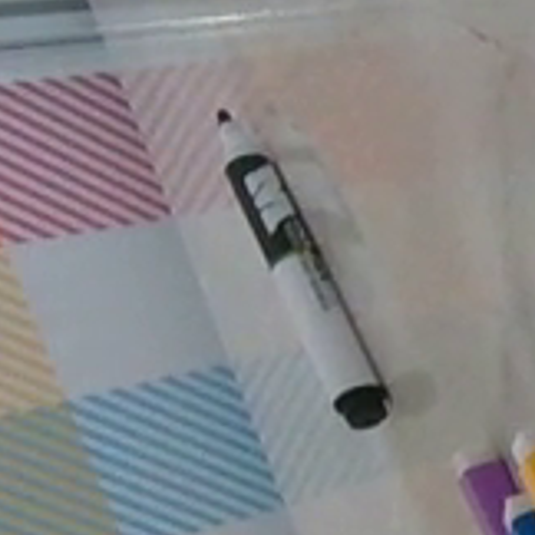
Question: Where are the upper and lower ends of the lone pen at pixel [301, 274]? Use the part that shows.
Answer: [222, 109] and [374, 427]

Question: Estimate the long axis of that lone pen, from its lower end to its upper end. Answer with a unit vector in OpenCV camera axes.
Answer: [-0.31, -0.81, 0.50]

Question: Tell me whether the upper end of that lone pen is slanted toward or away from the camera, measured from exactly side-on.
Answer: Away

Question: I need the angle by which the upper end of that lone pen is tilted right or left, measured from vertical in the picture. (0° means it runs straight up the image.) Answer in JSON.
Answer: {"direction": "left", "degrees": 26}

